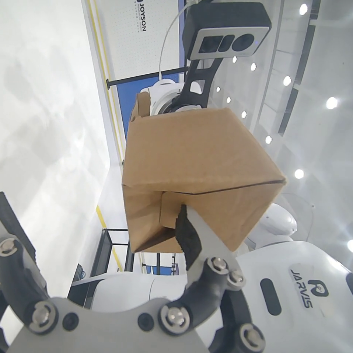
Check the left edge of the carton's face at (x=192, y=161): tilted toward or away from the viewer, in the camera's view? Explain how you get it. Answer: Normal (right, down, forward): [0.10, -0.73, -0.68]
Result: Toward
